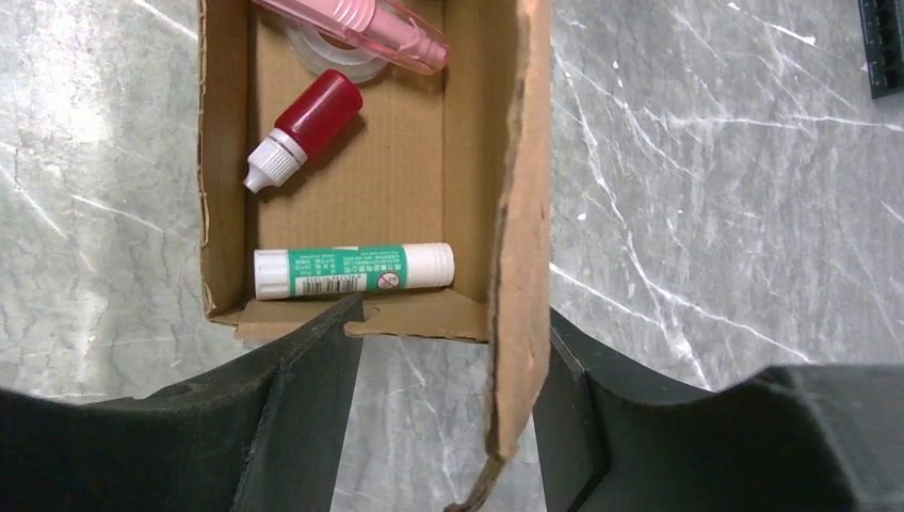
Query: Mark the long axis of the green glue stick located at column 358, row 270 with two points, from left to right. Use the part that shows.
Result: column 255, row 277 and column 453, row 263
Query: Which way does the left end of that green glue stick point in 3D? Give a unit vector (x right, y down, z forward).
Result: (-0.90, 0.06, -0.43)
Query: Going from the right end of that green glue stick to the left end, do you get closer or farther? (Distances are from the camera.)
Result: Closer.
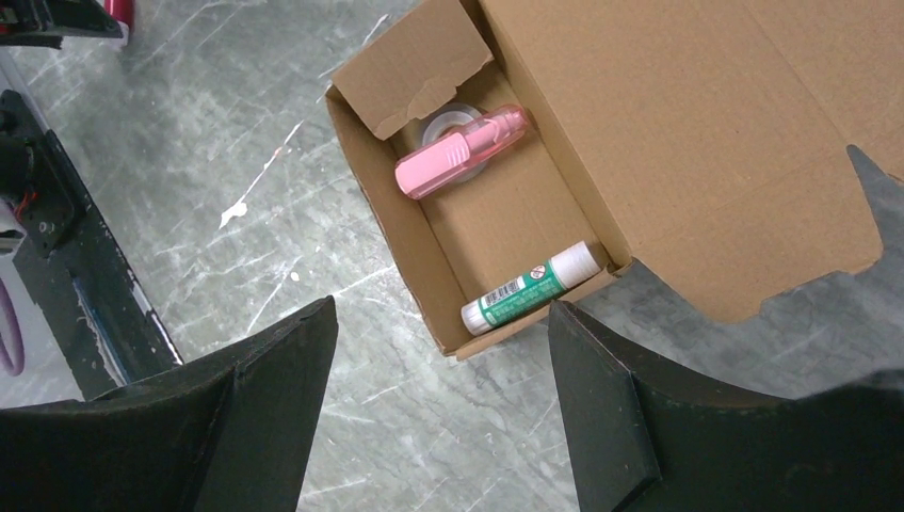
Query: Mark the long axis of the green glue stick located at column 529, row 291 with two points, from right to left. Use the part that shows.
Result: column 593, row 256 and column 466, row 325
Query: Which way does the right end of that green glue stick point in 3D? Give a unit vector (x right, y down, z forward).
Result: (0.82, -0.49, -0.30)
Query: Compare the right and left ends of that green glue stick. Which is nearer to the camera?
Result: Right.
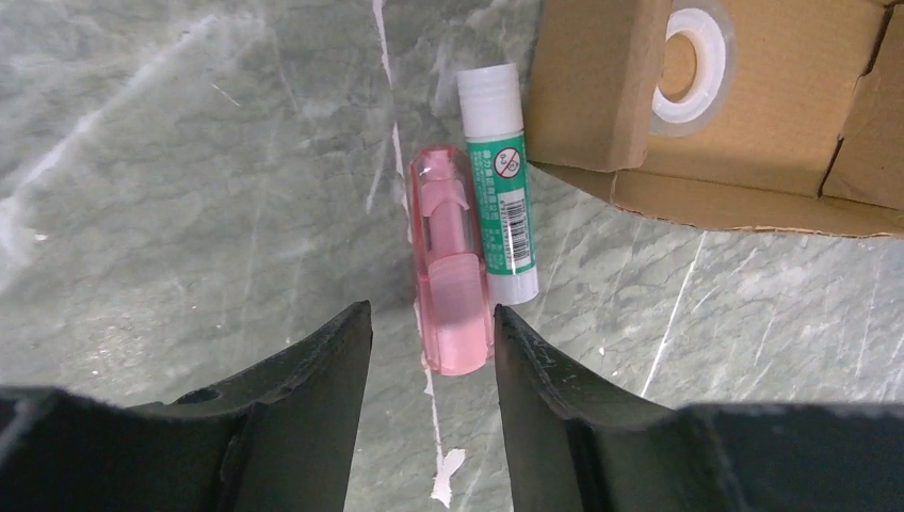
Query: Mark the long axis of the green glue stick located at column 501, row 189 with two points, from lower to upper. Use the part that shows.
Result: column 517, row 304 and column 485, row 67
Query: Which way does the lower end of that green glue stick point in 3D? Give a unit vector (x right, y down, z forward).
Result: (0.17, 0.92, 0.36)
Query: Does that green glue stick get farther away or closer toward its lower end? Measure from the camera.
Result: Farther away.
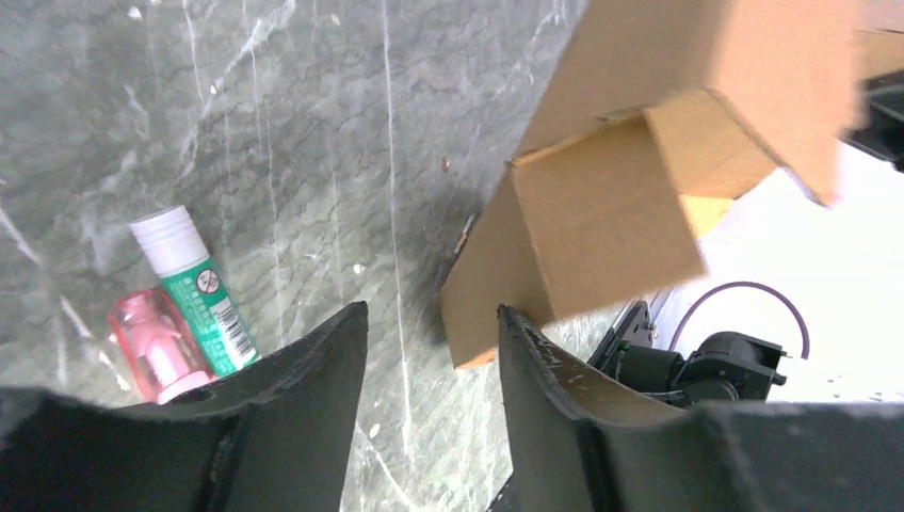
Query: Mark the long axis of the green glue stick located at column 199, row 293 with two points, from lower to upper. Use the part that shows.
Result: column 239, row 369 and column 157, row 212
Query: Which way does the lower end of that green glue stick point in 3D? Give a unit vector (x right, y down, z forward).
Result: (0.28, 0.90, 0.33)
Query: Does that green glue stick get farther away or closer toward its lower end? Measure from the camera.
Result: Farther away.
